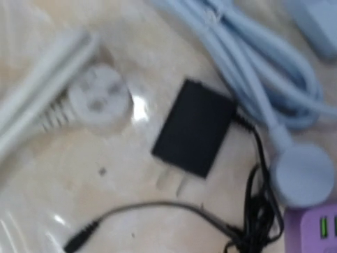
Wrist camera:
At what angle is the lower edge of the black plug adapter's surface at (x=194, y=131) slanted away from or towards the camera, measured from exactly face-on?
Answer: 5° towards the camera
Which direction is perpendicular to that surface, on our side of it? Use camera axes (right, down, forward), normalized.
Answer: (0.06, -0.10, -0.99)
